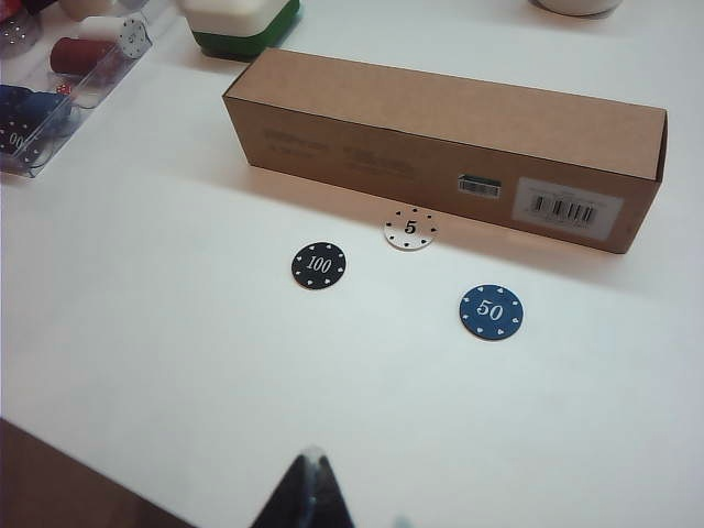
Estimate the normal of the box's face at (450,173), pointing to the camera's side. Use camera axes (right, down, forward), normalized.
(-0.41, 0.76, -0.51)
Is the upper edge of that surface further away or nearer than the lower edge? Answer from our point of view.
nearer
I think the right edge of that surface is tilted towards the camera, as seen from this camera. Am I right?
yes
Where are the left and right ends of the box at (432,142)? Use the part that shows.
(223,96) and (657,191)
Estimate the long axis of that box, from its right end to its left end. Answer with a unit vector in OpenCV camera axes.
(-0.90, -0.29, 0.34)
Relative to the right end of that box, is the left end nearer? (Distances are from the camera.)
no
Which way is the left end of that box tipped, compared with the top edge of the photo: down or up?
up
